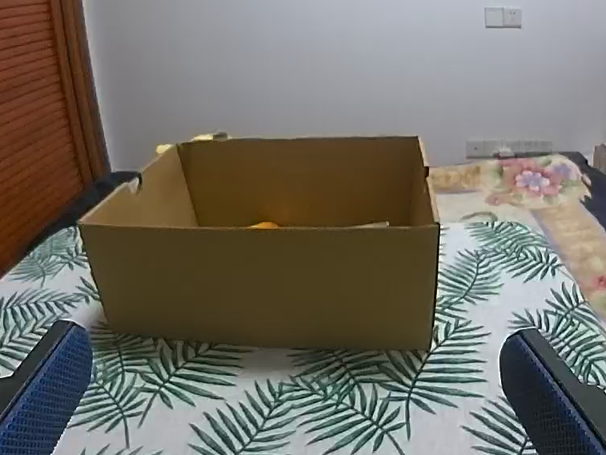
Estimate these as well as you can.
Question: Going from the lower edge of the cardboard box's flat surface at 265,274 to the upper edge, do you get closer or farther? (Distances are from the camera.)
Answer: Closer

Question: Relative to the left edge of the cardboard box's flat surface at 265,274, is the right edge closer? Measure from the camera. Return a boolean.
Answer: True

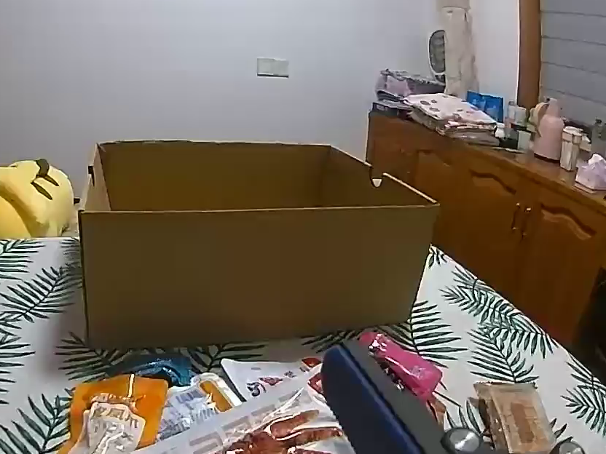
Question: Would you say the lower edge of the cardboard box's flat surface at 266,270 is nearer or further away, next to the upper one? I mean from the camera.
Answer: Further away

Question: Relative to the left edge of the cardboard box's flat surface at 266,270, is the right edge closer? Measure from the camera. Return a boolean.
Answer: False

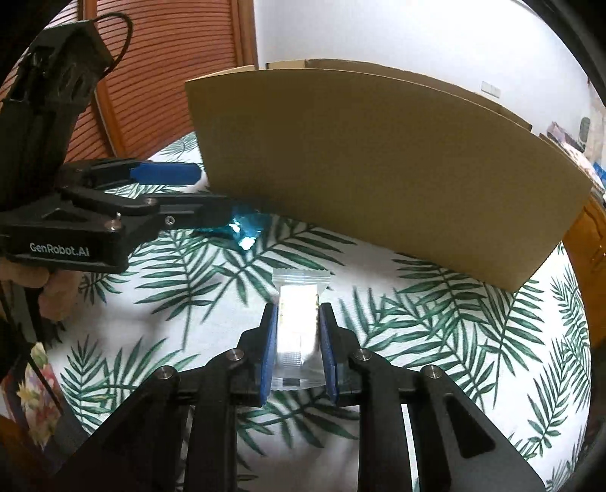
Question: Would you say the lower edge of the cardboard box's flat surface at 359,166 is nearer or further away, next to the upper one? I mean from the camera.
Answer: Further away

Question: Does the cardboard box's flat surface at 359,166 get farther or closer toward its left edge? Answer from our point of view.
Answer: Farther

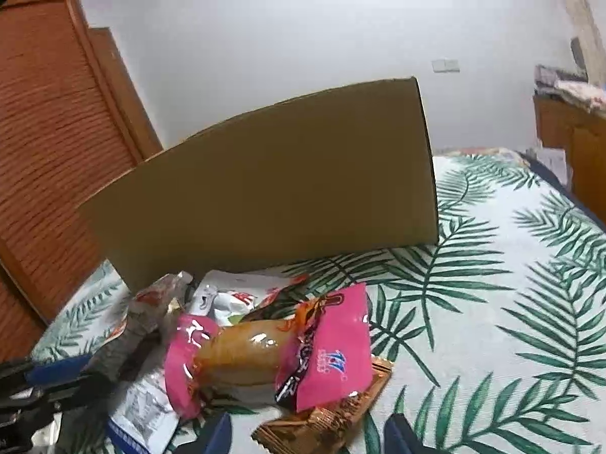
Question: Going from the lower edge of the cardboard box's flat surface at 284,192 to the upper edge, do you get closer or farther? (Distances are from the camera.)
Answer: Closer

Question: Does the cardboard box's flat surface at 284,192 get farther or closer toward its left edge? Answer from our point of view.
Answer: Farther

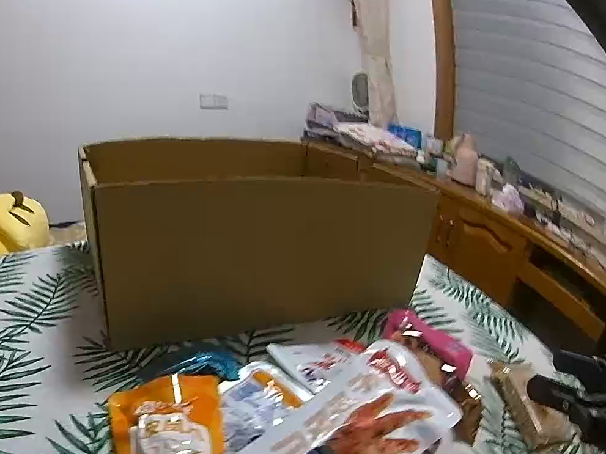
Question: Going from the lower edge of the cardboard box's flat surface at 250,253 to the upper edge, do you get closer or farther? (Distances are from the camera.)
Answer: Closer

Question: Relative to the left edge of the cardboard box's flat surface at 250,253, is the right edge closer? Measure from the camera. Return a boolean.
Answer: False

